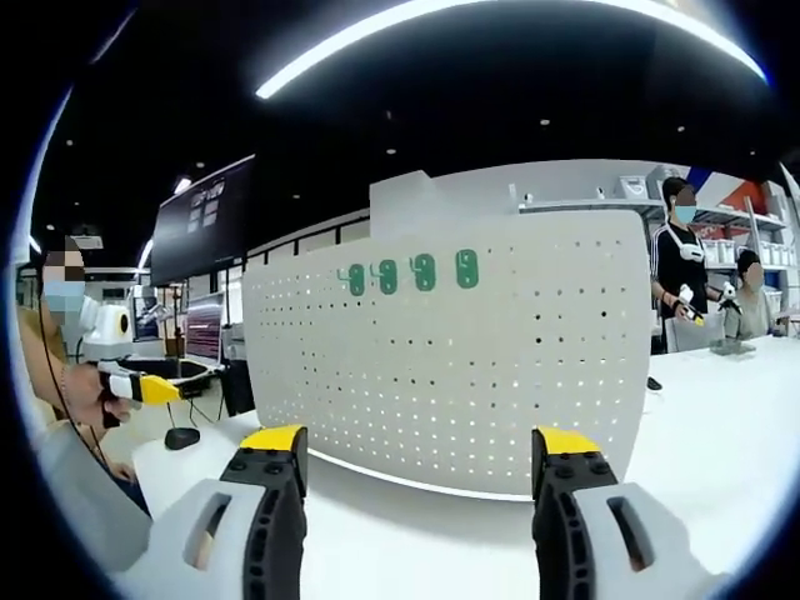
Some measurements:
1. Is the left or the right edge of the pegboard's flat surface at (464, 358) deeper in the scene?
Left
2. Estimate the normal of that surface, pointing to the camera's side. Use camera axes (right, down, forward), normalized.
[-0.46, 0.02, -0.89]
